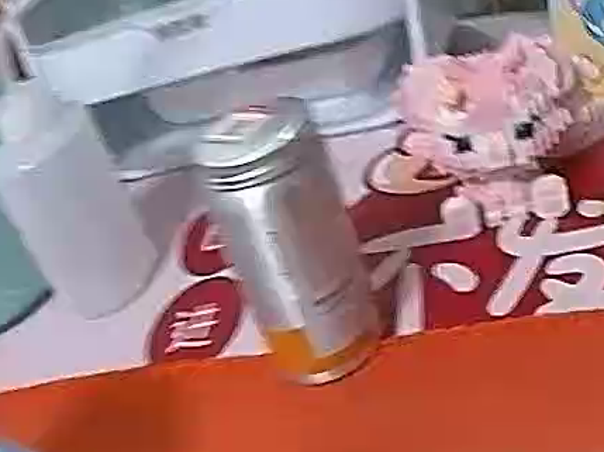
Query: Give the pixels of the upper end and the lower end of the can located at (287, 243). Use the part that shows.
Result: (236, 110) and (345, 374)
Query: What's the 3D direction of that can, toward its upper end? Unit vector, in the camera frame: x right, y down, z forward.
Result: (-0.35, -0.82, -0.45)
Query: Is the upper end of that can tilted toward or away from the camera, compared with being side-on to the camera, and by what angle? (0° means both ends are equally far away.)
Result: 28° toward
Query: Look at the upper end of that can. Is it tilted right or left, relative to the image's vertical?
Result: left
